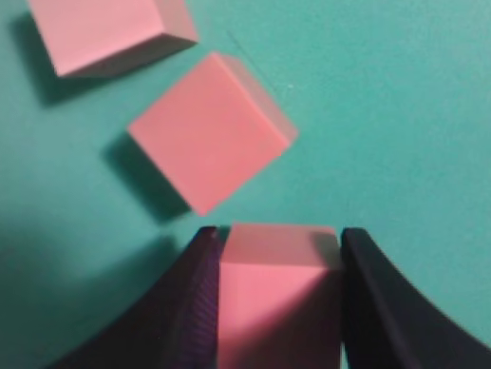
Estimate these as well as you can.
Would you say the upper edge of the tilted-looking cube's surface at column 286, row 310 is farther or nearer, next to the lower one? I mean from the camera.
nearer
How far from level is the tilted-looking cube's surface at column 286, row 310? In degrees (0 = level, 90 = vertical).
6°
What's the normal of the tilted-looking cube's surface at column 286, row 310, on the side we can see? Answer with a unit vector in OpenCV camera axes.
x=-0.10, y=0.20, z=-0.97
